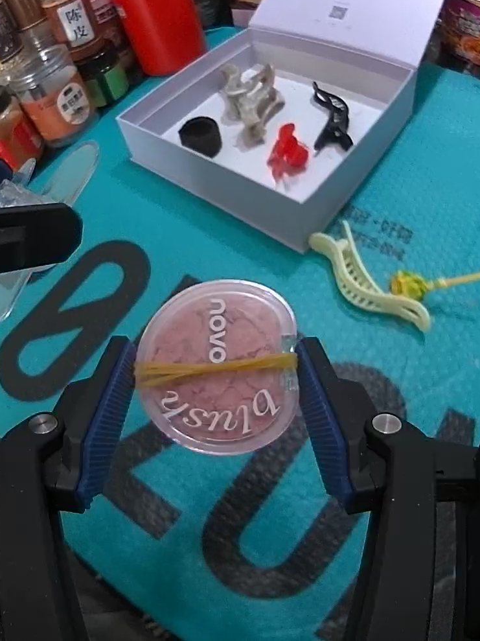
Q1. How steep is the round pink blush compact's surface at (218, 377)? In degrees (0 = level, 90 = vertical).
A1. 8 deg.

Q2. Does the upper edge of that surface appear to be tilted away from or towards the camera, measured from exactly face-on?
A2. Away.

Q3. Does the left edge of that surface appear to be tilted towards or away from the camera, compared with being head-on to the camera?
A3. Away.

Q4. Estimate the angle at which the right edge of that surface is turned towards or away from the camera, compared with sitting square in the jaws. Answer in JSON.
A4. {"direction": "towards", "degrees": 9}

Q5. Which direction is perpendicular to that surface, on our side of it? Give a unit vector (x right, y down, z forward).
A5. x=-0.10, y=-0.29, z=-0.95

